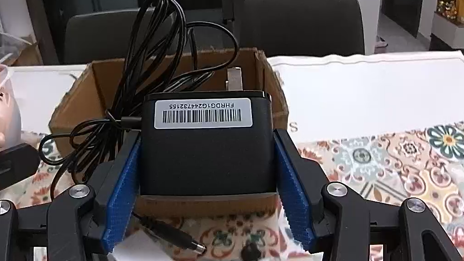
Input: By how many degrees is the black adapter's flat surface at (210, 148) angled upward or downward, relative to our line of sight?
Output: Up by 11°.
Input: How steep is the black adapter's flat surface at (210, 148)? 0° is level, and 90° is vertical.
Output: 36°.
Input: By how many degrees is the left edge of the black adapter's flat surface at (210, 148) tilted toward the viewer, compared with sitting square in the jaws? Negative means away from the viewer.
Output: -4
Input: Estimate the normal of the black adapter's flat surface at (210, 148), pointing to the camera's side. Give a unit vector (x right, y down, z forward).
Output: [0.03, -0.25, -0.97]
